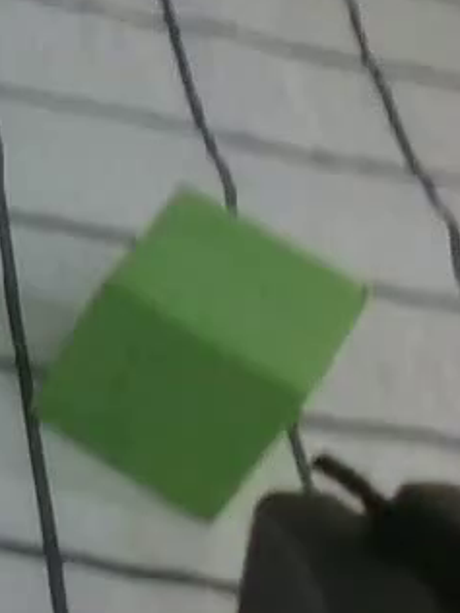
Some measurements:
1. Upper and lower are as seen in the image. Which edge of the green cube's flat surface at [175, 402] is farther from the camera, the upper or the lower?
lower
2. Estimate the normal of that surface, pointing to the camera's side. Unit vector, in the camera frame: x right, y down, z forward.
x=-0.31, y=0.52, z=-0.80
